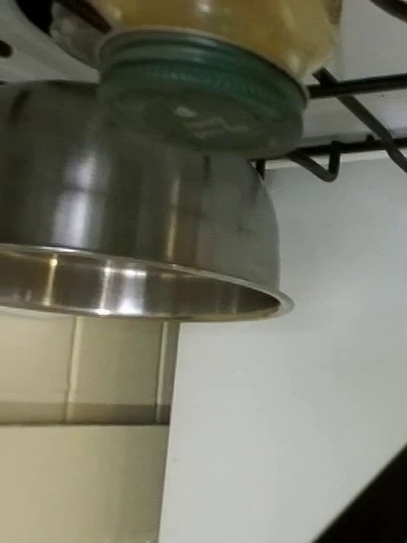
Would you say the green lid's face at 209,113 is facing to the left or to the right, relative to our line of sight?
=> to the left
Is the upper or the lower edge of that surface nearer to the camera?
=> the upper edge
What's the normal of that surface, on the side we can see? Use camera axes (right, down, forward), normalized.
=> x=-0.07, y=0.97, z=-0.23
